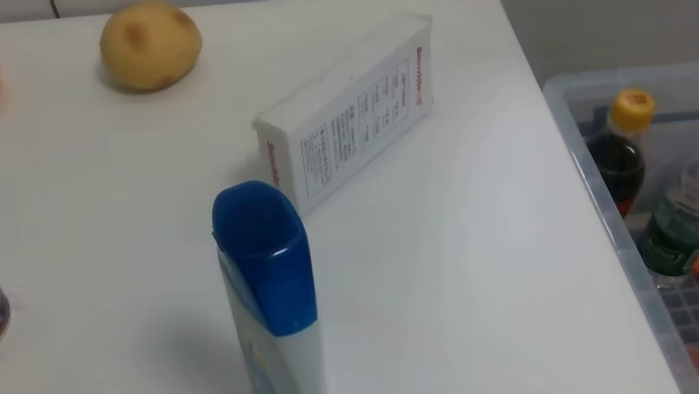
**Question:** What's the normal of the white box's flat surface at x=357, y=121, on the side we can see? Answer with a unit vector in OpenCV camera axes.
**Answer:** x=0.76, y=0.43, z=-0.48

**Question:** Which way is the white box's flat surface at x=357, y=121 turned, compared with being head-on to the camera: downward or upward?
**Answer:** Downward.

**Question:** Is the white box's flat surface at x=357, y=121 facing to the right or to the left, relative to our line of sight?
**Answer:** To the right.

